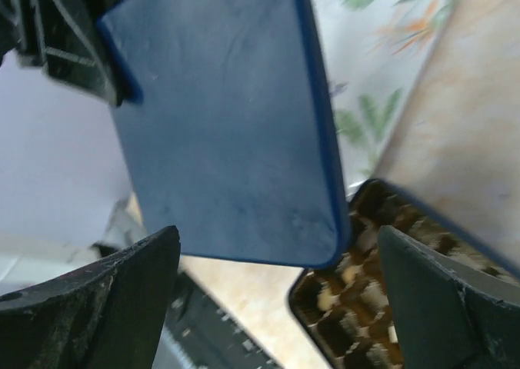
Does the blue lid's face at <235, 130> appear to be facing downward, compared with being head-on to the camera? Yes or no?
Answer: Yes.
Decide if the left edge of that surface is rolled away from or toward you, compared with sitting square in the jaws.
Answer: Away from me.
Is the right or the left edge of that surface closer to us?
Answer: The right edge.
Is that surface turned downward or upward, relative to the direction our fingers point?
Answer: Upward.
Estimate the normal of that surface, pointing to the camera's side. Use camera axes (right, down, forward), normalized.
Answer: [-0.62, 0.25, -0.74]
